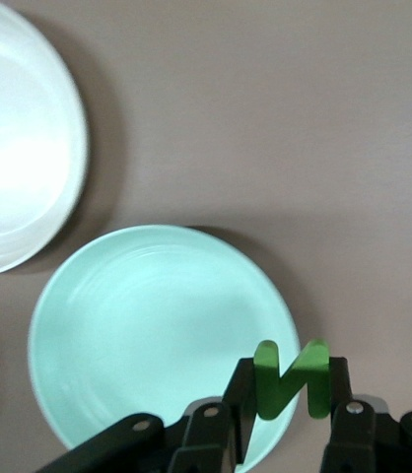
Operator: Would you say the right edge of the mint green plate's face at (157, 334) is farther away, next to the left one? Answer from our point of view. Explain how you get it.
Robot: Normal (right, down, forward): [-0.33, 0.10, -0.94]
Result: nope
